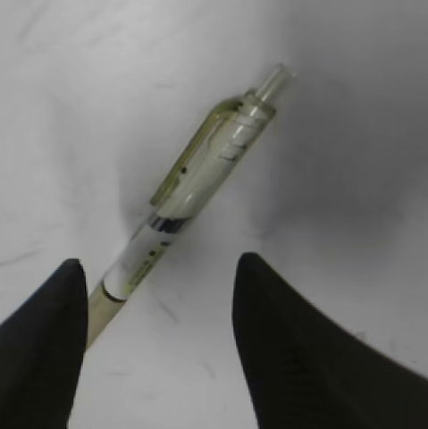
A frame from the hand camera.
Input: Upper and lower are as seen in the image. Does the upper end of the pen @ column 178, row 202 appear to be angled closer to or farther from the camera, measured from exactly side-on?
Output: Closer to the camera.
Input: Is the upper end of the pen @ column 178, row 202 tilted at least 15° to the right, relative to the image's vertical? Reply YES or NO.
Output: YES
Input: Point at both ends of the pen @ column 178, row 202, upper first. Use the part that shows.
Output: column 280, row 63 and column 78, row 339
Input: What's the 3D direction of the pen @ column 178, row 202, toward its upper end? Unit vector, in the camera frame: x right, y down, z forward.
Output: (0.58, -0.75, -0.31)
